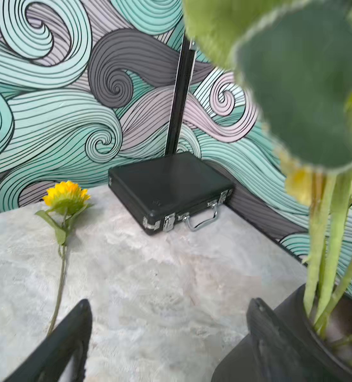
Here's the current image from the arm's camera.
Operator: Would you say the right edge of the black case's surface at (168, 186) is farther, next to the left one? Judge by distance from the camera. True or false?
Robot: True
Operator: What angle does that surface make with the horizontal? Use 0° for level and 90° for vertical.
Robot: 1°
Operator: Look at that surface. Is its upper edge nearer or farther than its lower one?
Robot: Farther
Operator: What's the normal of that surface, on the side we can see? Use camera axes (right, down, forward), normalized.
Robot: (0.22, -0.81, -0.55)
